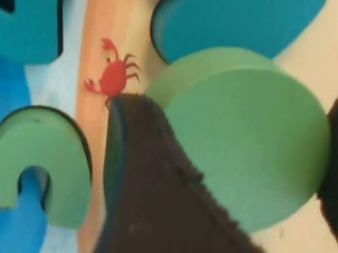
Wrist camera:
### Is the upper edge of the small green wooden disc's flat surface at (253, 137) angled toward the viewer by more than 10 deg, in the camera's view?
yes

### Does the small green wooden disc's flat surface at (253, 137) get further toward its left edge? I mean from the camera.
no

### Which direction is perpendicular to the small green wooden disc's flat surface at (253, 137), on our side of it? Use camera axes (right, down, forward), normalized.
(0.27, 0.44, -0.85)

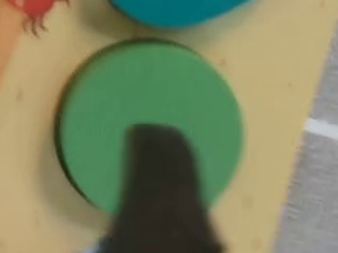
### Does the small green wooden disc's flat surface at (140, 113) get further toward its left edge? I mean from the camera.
no

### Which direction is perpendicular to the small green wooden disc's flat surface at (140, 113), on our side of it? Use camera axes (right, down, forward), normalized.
(0.19, 0.25, -0.95)

